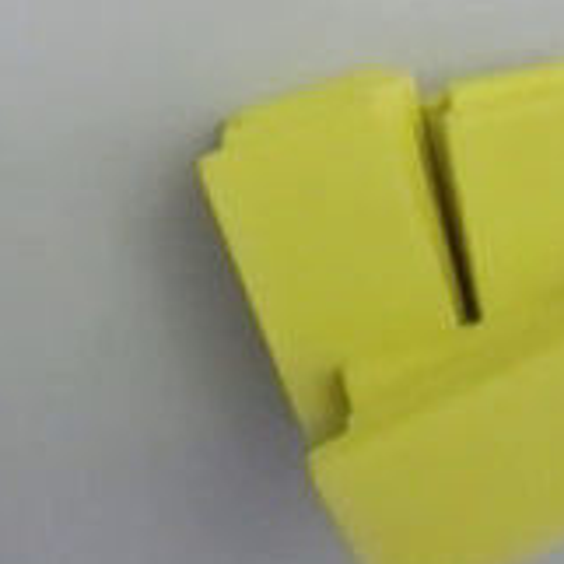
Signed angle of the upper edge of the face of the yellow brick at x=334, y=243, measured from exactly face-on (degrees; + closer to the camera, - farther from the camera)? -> 10
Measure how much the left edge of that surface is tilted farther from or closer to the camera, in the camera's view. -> closer to the camera by 4°
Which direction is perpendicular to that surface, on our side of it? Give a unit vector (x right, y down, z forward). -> x=0.04, y=0.20, z=-0.98
